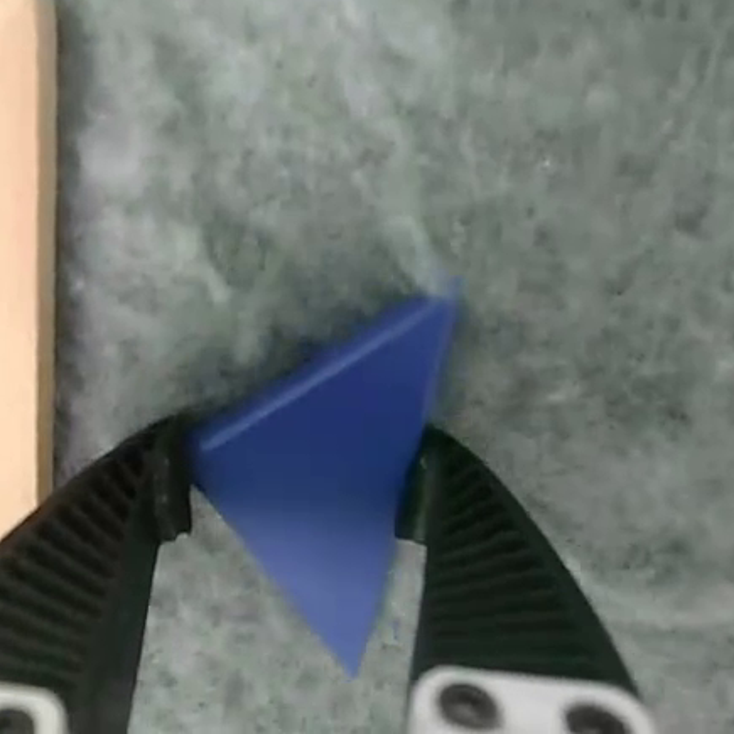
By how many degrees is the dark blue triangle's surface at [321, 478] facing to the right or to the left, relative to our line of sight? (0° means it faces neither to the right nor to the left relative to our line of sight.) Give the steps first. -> Normal (right, down, forward): [0.17, 0.43, -0.89]
Result: Right by 8 degrees
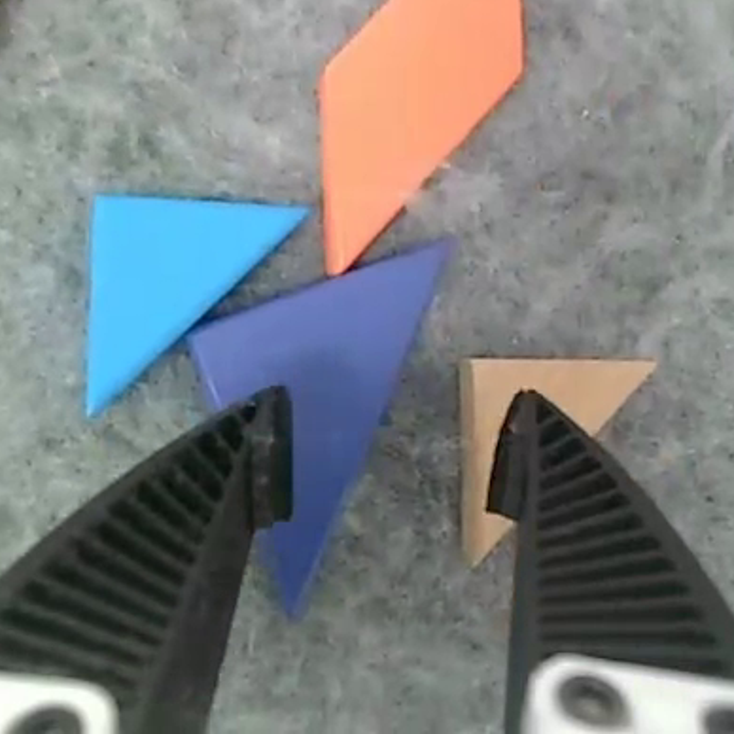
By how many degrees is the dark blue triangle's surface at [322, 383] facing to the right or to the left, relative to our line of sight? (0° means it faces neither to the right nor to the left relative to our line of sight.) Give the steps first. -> Normal (right, down, forward): [0.22, 0.06, -0.97]
Result: Right by 10 degrees
